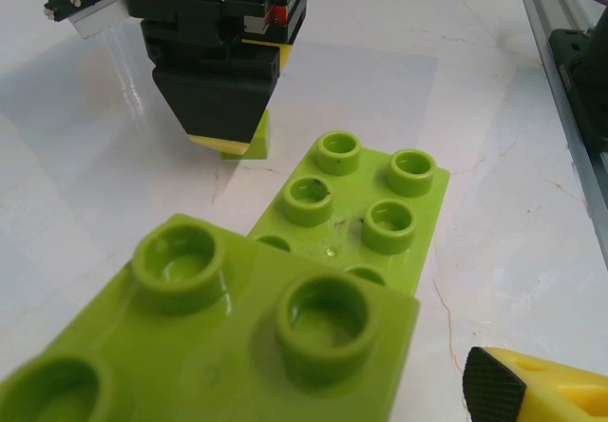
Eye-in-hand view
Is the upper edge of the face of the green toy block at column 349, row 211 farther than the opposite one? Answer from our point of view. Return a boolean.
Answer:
true
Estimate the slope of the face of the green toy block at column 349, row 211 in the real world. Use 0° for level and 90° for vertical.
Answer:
3°
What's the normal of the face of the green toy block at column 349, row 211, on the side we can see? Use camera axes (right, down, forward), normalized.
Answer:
x=0.01, y=-0.66, z=-0.75
